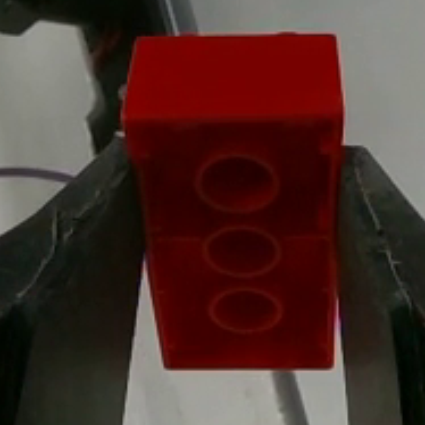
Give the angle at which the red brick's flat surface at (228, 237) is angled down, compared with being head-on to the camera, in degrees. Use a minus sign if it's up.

49

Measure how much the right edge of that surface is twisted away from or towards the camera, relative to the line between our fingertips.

away from the camera by 1°

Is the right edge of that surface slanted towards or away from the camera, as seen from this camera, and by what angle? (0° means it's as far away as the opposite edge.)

towards the camera by 2°

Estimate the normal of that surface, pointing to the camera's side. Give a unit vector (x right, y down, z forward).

(-0.04, 0.74, -0.67)

